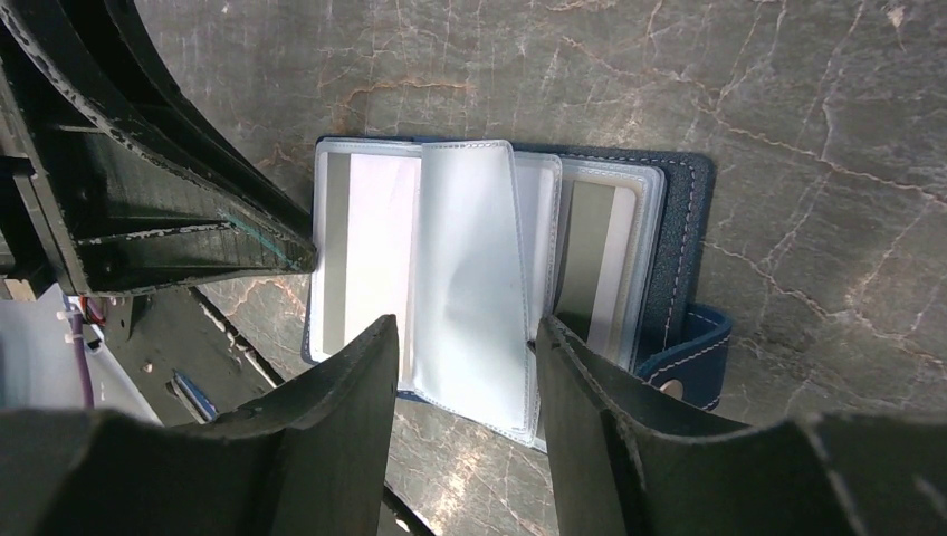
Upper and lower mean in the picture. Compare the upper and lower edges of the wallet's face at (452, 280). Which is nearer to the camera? Upper.
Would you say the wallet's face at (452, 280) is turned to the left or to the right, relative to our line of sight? Left.
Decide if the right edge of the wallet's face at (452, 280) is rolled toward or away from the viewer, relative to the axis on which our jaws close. Toward.
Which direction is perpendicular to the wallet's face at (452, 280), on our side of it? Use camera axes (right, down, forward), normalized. x=-0.57, y=0.13, z=-0.81
